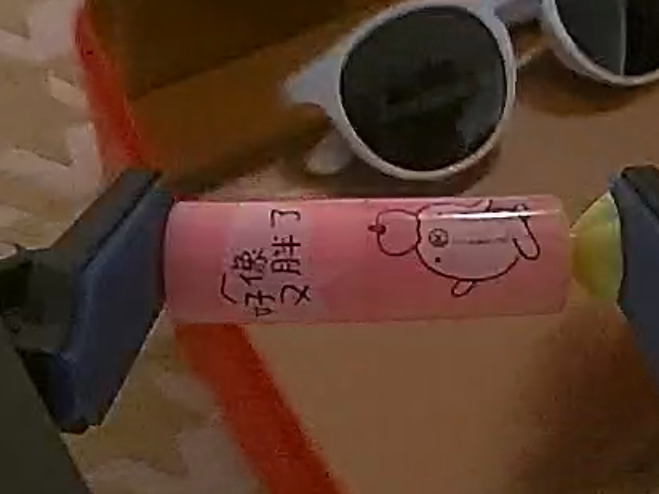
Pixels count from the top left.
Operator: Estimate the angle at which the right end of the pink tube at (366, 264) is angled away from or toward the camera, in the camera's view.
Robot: 1 degree toward
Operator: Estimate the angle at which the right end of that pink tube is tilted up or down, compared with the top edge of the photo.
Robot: 0 degrees
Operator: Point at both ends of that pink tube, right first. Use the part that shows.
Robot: (568, 259) and (163, 261)
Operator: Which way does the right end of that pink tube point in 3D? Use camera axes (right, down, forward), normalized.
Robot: [1.00, 0.00, -0.05]
